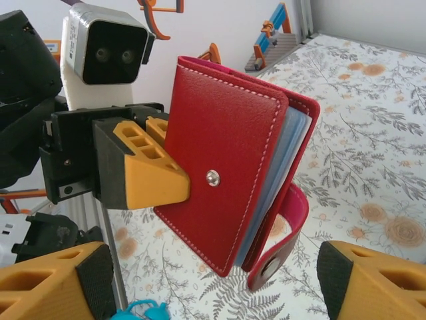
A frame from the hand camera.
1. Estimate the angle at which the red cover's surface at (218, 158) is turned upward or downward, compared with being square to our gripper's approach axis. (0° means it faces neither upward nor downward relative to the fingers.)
11° up
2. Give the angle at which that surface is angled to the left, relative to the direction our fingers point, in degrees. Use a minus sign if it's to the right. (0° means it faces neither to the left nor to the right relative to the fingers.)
41
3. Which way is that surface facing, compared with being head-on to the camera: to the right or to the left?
left
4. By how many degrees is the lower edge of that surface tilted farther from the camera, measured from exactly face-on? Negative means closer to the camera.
15
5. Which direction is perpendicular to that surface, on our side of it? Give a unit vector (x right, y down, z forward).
[-0.66, 0.20, -0.72]
